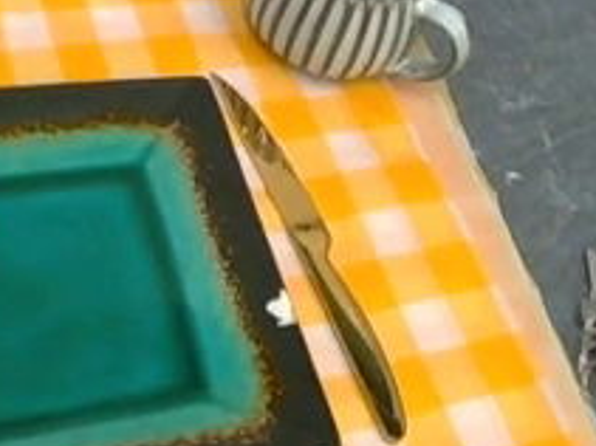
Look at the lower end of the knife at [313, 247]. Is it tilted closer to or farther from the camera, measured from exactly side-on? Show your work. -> Ends: lower [406, 436]; upper [225, 68]
Axis, upper to lower (right, down, forward): (0.40, 0.80, -0.45)
Result: closer to the camera
